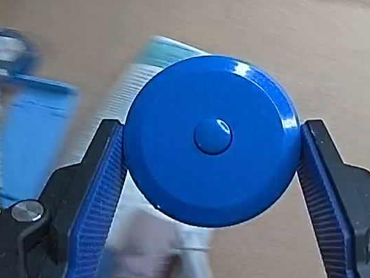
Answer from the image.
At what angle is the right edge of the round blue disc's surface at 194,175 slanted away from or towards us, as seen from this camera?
4 degrees towards us

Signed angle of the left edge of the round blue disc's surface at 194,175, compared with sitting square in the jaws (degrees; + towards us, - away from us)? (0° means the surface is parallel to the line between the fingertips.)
-2

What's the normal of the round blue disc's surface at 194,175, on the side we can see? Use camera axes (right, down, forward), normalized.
[-0.09, -0.12, -0.99]

